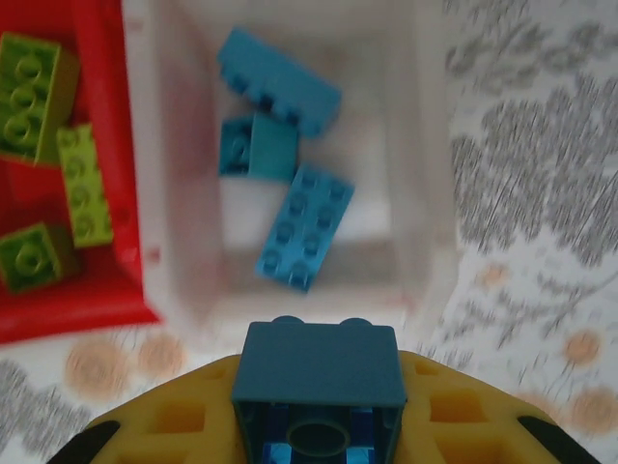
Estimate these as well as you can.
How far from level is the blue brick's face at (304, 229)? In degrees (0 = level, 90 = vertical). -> 3 degrees
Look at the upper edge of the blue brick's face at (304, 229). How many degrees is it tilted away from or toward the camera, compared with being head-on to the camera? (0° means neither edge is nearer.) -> toward the camera by 5 degrees
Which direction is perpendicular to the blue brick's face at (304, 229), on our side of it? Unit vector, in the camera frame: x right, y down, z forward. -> x=-0.01, y=0.10, z=-1.00
